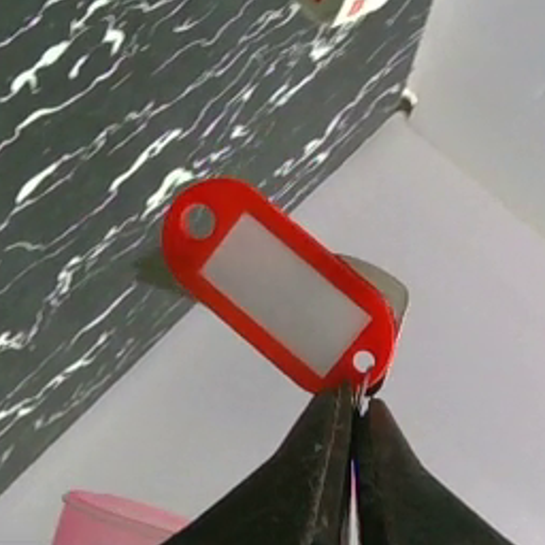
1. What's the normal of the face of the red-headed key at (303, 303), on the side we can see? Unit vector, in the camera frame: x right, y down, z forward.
(-0.36, 0.07, -0.93)
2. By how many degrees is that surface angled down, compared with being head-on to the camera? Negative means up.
7
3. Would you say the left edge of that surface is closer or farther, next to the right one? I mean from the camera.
Farther.
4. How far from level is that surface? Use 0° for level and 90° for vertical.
89°.
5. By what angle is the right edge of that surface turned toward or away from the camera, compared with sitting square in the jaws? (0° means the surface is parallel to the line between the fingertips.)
Toward the camera by 14°.
